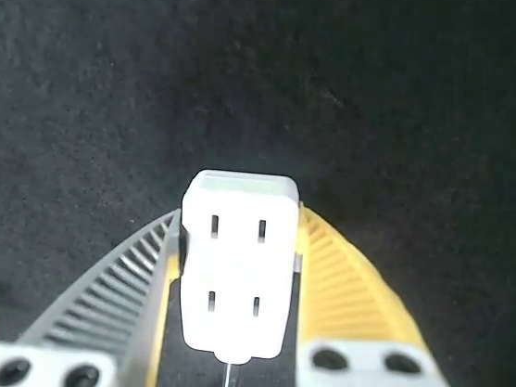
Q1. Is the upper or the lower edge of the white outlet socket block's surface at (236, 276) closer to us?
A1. the upper edge

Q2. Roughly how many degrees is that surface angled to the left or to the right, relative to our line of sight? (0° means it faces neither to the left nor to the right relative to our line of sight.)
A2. 7° to the left

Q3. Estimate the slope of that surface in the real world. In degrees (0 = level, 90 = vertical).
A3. 2°

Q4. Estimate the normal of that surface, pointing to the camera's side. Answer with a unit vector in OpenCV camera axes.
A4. [-0.05, 0.35, -0.93]

